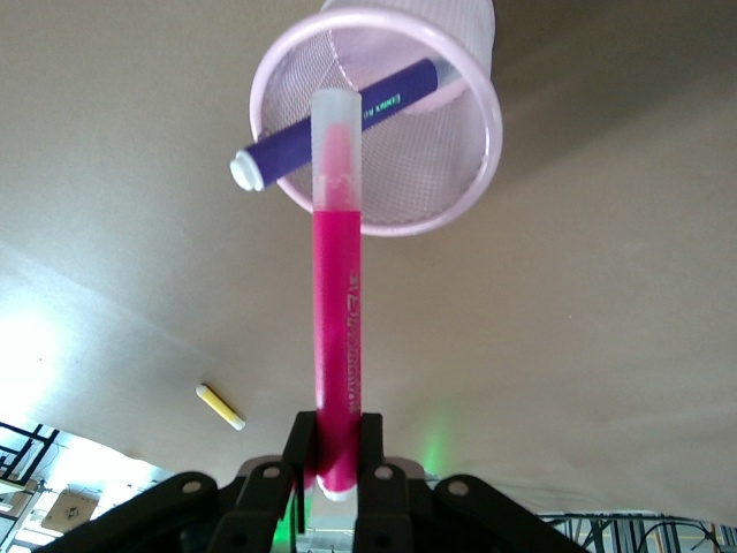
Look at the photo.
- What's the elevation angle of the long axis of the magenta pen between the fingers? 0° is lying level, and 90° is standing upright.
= 40 degrees.
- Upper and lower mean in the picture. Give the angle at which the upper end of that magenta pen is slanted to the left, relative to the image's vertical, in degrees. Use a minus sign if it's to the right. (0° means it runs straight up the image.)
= 0
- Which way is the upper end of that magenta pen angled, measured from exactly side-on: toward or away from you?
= Toward.
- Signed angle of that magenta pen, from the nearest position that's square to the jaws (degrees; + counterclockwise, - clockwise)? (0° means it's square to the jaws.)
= -1
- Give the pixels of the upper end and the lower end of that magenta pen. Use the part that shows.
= [336, 89] and [338, 499]
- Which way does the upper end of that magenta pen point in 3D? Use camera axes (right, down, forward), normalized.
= (0.01, -0.98, -0.18)
